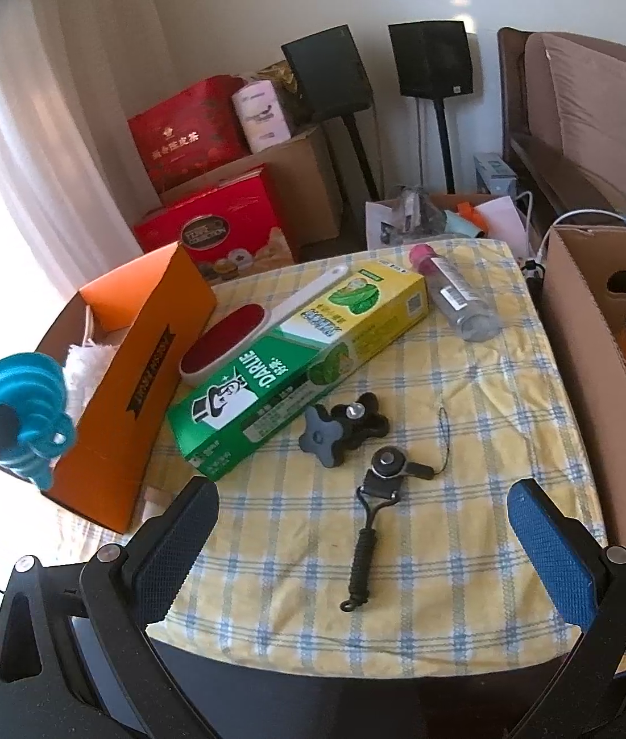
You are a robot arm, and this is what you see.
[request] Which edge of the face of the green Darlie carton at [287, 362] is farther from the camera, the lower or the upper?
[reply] upper
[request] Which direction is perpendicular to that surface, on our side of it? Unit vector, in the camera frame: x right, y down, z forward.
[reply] (-0.33, -0.63, -0.71)
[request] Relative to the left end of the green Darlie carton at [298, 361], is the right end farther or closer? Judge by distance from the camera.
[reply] farther
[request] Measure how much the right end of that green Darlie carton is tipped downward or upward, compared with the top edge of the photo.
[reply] 39° up
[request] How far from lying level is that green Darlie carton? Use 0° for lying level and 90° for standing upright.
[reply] 1°
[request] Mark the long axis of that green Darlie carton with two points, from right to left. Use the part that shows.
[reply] [417, 270] and [185, 458]
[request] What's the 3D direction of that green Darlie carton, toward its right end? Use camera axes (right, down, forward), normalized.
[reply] (0.76, -0.62, 0.19)
